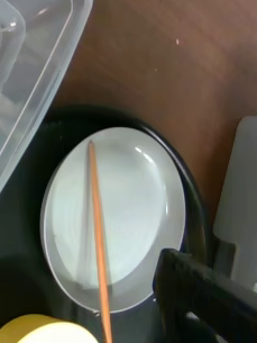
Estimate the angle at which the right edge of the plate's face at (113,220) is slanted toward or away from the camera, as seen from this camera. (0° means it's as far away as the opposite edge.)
44 degrees away from the camera
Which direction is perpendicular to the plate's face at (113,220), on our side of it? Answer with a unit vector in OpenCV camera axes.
(0.72, 0.06, -0.70)
